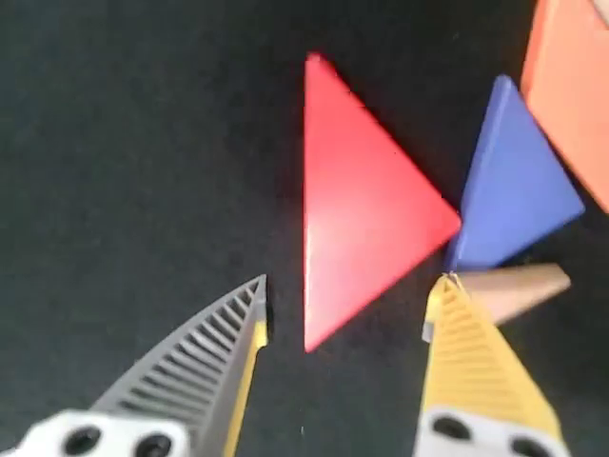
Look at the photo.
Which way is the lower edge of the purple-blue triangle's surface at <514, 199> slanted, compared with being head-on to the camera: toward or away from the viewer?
away
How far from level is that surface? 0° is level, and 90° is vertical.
4 degrees
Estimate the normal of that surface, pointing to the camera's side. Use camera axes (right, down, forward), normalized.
[0.04, 0.45, -0.89]
